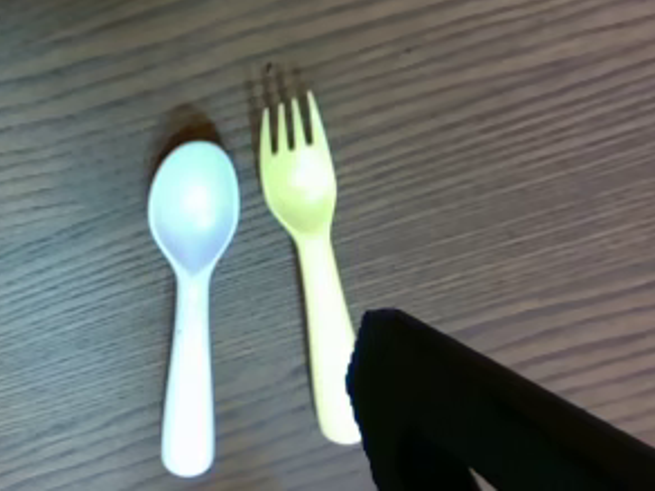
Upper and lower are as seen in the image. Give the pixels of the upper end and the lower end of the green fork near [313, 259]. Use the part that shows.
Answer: [287, 95] and [343, 442]
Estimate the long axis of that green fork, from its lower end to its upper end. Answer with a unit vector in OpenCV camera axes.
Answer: [-0.09, -0.83, -0.55]
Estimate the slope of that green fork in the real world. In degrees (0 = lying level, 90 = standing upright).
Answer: 1 degree
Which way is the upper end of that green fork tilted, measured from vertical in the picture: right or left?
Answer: left
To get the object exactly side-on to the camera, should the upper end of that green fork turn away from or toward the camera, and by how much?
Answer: turn it 36 degrees away from the camera
